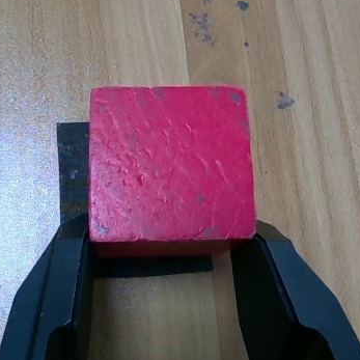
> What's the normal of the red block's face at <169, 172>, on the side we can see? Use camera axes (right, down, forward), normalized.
[0.14, -0.29, -0.95]
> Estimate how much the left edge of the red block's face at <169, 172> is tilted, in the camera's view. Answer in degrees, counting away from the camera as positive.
-7
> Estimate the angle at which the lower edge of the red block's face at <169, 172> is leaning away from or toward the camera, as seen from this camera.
Toward the camera by 18 degrees.
